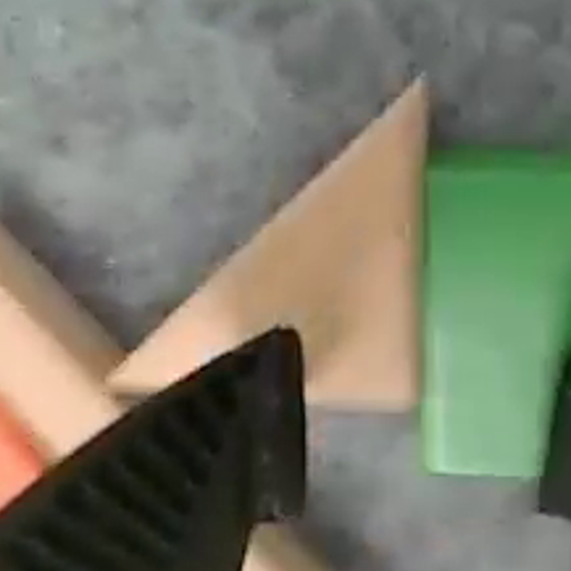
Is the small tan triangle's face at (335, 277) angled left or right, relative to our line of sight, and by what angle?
11° left
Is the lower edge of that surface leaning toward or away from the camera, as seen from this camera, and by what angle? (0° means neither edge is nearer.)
21° away from the camera
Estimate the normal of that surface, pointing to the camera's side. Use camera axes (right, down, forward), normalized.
[-0.22, 0.35, -0.91]
